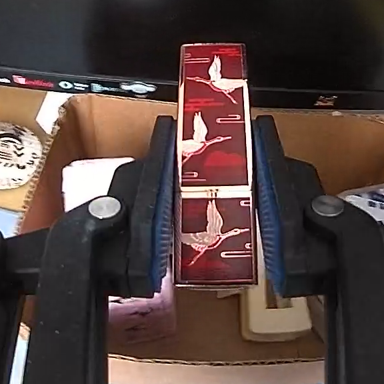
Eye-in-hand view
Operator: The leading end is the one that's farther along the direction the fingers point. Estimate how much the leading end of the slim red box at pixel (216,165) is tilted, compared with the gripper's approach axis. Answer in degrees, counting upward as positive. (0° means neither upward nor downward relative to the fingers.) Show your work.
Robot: Ends: upper (218,43); lower (214,286)
Axis, lower to upper (right, down, forward): x=0.04, y=-0.97, z=0.23
Fingers: x=0.04, y=-0.63, z=0.78
Result: 38
